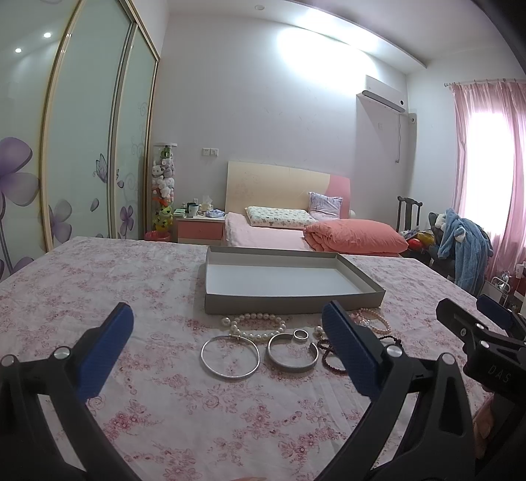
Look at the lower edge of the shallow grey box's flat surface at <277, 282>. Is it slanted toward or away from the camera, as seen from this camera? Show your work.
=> Normal (right, down, forward): (0.13, -0.94, -0.30)
Result: toward the camera
